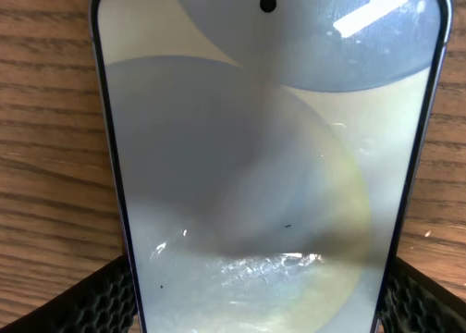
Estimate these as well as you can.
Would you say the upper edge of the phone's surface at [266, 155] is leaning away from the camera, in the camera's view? Nope
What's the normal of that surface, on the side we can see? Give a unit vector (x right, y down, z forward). x=-0.10, y=0.37, z=-0.92
